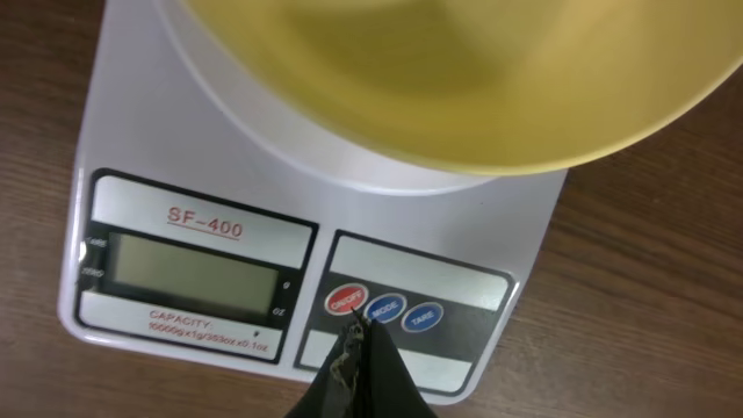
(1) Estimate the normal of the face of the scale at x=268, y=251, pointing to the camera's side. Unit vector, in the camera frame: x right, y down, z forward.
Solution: x=0.12, y=0.27, z=-0.96
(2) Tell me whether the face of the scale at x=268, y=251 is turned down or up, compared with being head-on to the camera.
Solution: Down
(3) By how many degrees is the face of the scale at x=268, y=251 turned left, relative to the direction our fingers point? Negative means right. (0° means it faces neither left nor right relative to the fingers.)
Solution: -7
